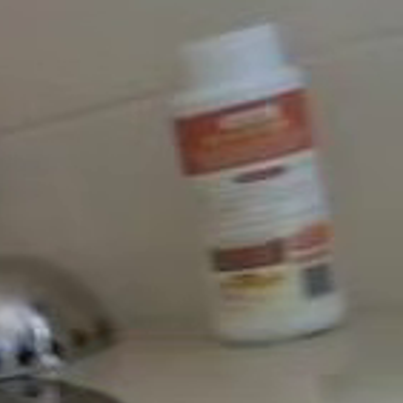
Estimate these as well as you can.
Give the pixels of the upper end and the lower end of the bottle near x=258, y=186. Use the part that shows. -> x=227, y=33 and x=289, y=338
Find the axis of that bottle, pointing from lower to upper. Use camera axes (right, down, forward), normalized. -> [-0.21, -0.98, -0.02]
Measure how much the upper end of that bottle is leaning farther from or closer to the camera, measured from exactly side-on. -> 1 deg closer to the camera
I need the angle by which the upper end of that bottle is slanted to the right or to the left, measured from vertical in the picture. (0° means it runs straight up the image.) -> 11 deg to the left
